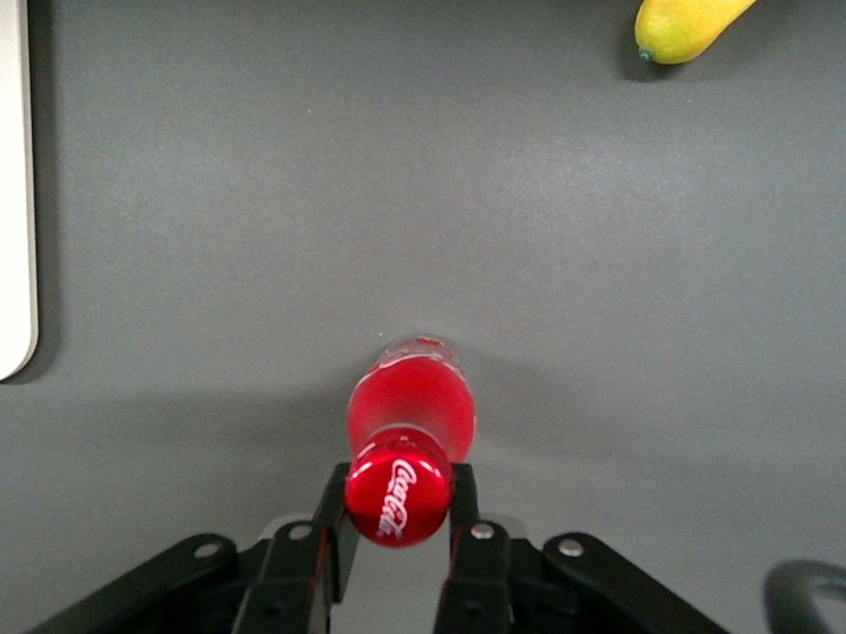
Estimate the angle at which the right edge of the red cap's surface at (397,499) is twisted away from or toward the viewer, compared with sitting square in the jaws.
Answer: 4 degrees away
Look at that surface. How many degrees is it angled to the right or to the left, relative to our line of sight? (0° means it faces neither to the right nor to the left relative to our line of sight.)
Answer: 0 degrees
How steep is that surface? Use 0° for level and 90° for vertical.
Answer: 5 degrees
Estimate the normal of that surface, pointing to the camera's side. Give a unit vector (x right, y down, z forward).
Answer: [0.05, 0.06, -1.00]
